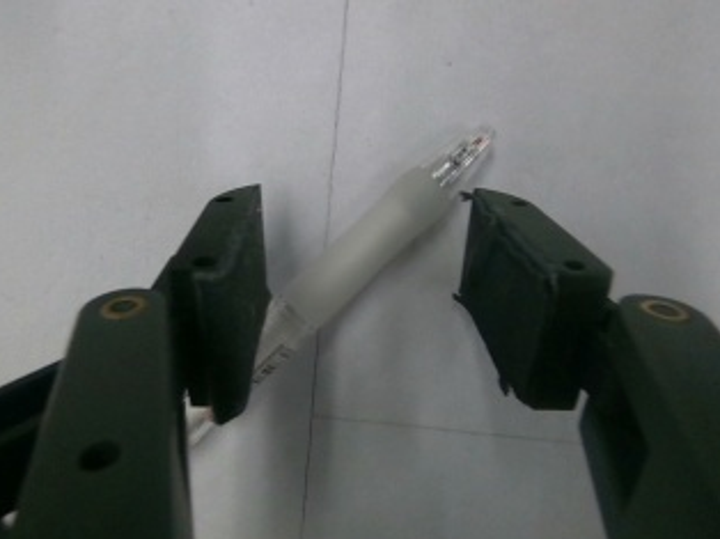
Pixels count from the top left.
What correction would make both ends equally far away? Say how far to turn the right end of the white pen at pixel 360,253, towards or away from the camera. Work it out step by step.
Ends: right 486,131; left 240,370
Axis, left to right (right, down, forward): (0.72, -0.70, 0.06)
Result: turn it towards the camera by 5°
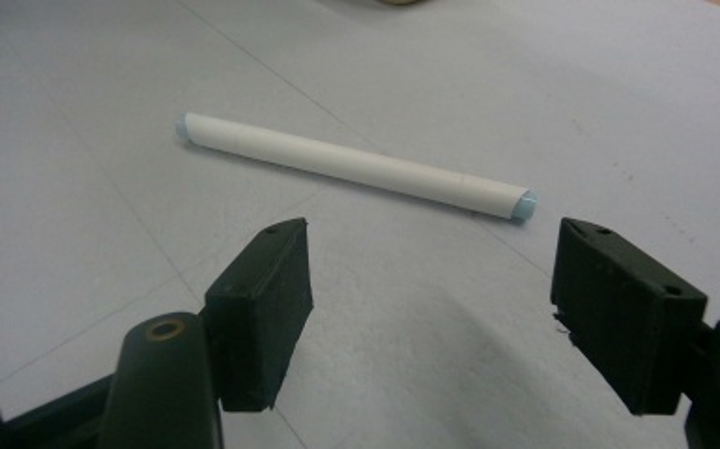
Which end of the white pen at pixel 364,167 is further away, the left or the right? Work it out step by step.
Ends: left 178,124; right 534,207
Axis, right to left (right, down, forward): (-0.95, -0.24, 0.20)
Result: the left end
